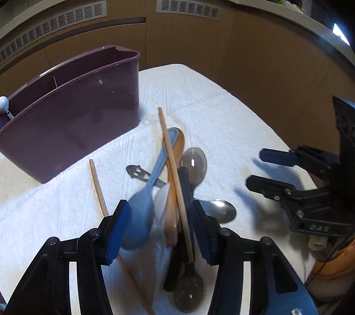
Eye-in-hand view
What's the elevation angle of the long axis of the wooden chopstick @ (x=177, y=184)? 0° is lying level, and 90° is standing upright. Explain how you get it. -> Ends: lower (x=192, y=262); upper (x=159, y=107)
Axis, upper to lower (right, down, forward): (0.21, 0.83, -0.52)
Up: (0.15, -0.53, -0.84)
Result: 1°
